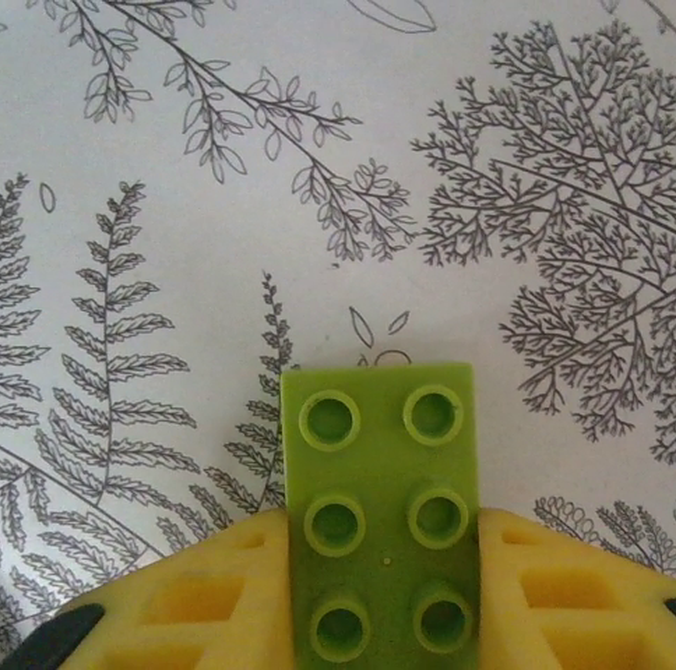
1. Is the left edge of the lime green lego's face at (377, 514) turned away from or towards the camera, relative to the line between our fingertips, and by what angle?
2° towards the camera
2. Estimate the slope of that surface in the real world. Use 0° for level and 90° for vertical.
2°
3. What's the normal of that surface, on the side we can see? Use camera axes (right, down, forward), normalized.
[-0.04, -0.03, -1.00]
